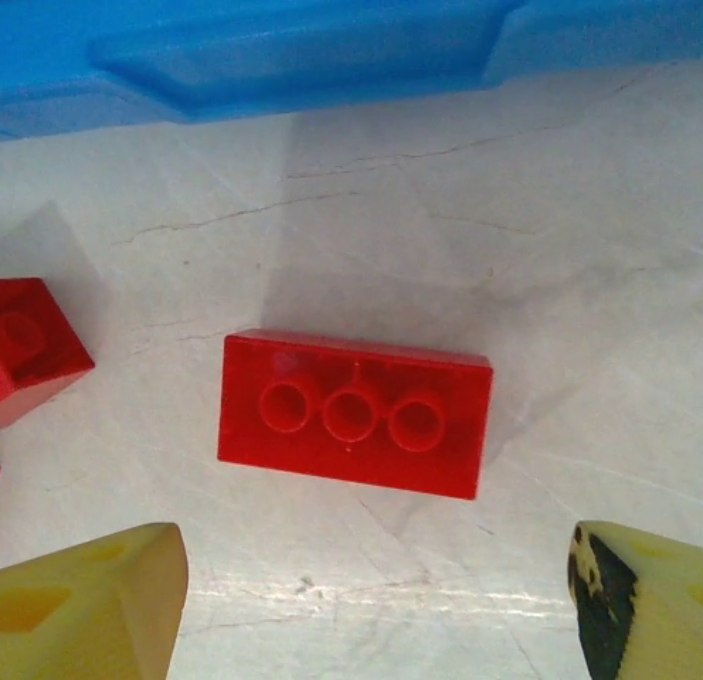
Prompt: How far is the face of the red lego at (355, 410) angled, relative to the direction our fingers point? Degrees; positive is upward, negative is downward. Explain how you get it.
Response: Normal (right, down, forward): [-0.13, 0.11, -0.99]
Fingers: [0.03, -0.44, 0.90]
Result: 20

